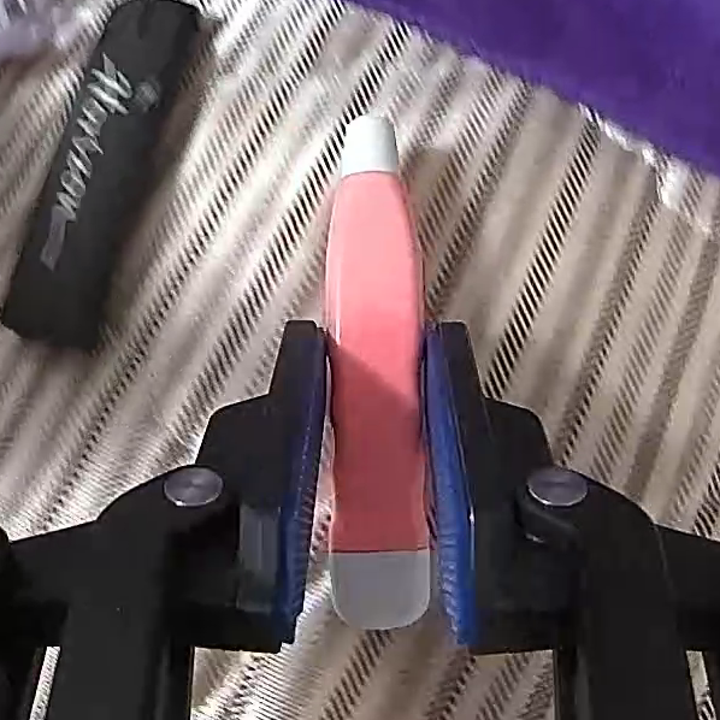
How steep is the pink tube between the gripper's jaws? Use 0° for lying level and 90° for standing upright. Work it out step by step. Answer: Ends: upper (x=368, y=114); lower (x=383, y=630)
Axis, lower to upper (right, down, forward): x=-0.02, y=-0.99, z=0.17
Up: x=-0.05, y=-0.19, z=-0.98
Result: 1°
